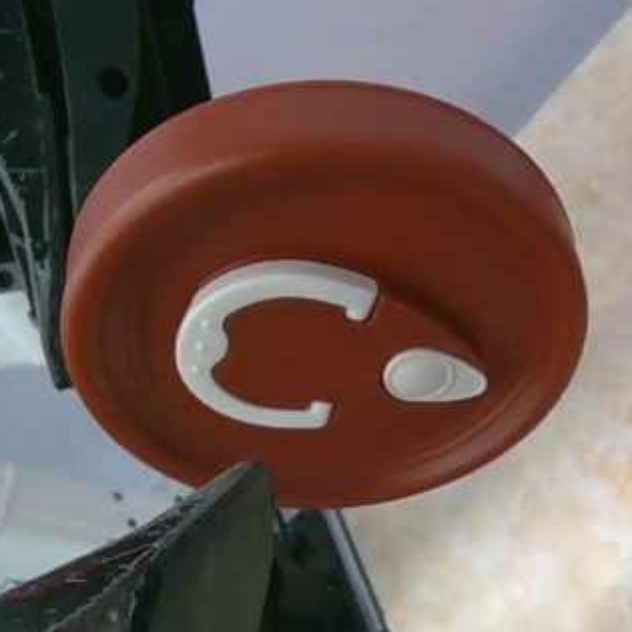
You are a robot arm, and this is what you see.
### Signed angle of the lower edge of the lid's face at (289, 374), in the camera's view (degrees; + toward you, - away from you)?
-44

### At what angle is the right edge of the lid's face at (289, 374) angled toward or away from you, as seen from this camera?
2° away

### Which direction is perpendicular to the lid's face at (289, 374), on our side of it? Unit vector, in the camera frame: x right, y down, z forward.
(0.04, 0.65, -0.76)

